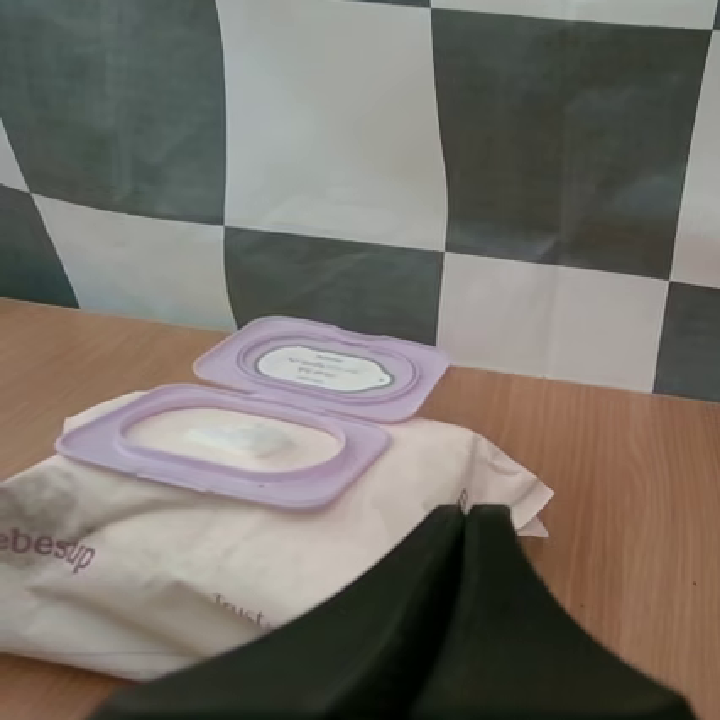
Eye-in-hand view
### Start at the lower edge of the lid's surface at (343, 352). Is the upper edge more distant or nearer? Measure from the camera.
more distant

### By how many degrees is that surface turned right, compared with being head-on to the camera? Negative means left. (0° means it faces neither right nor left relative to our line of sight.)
-3

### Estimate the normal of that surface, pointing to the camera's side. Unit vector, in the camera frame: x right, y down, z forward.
[-0.02, -0.86, -0.50]

